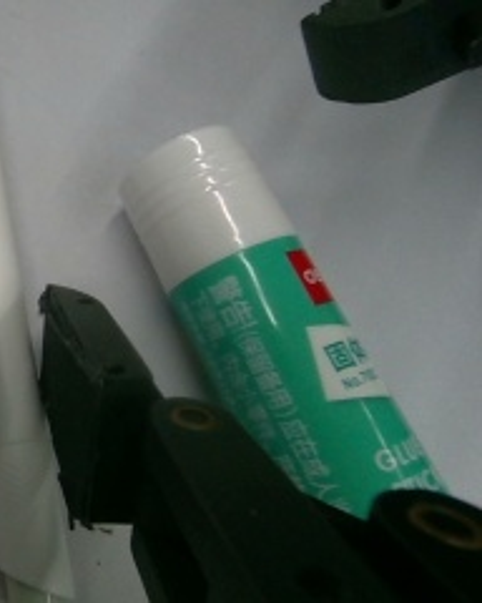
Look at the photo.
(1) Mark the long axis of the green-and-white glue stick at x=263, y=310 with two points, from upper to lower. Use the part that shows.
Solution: x=161, y=146 and x=384, y=508
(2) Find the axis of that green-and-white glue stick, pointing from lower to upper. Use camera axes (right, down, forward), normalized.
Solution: (-0.47, -0.87, 0.13)
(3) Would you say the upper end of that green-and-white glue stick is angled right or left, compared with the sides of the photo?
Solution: left
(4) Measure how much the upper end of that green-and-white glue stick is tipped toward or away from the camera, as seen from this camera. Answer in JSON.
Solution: {"direction": "away", "degrees": 7}
